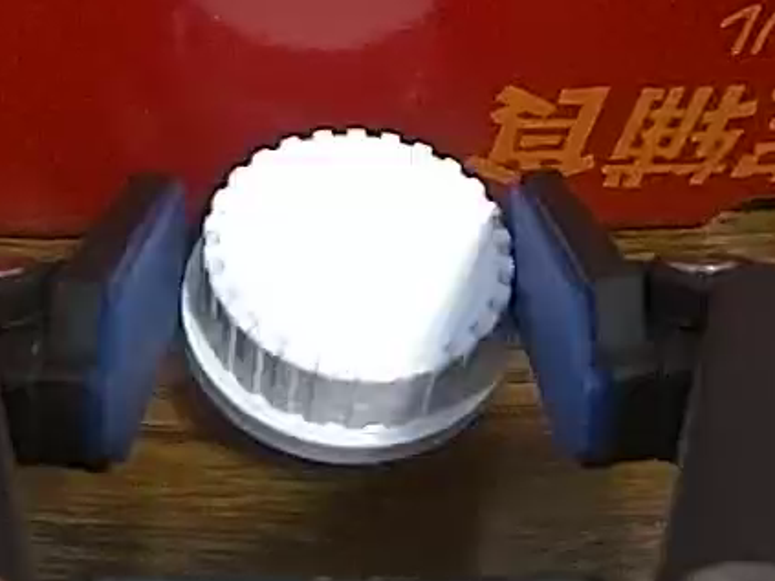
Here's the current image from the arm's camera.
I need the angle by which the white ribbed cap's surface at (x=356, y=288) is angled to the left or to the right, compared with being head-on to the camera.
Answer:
right by 3°
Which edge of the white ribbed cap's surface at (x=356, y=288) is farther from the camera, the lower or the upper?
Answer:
upper
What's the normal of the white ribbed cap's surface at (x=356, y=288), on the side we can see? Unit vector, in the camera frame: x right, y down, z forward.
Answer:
[0.06, -0.51, -0.86]
